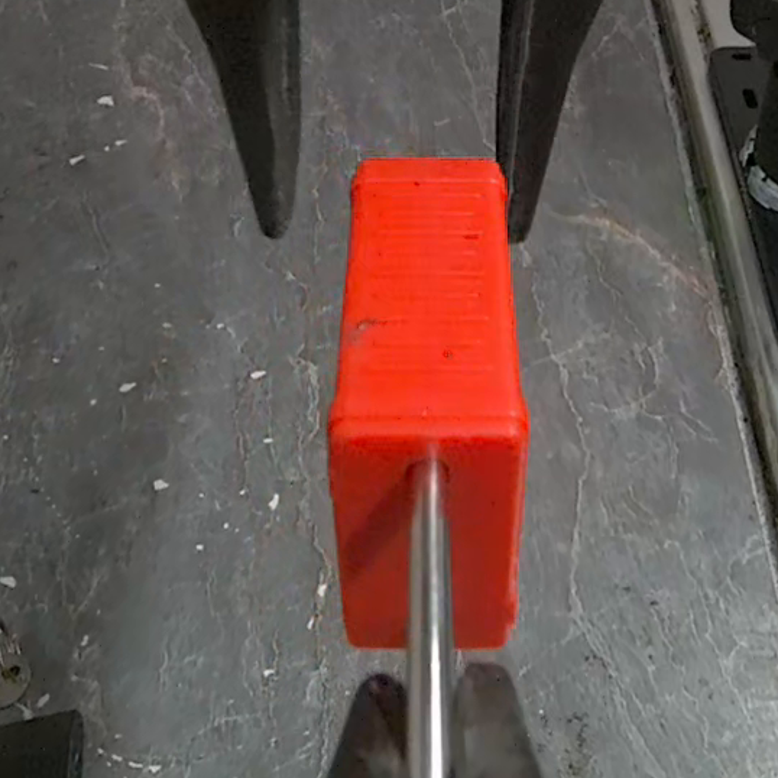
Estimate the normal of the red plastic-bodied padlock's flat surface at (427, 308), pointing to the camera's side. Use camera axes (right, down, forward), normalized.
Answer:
(-0.04, -0.68, -0.73)
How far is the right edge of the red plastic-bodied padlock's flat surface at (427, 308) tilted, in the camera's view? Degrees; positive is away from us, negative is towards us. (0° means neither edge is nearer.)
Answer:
-1
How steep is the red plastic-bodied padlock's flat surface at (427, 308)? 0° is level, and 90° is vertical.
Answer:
8°.
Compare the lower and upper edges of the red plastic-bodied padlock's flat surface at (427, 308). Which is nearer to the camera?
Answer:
Lower.
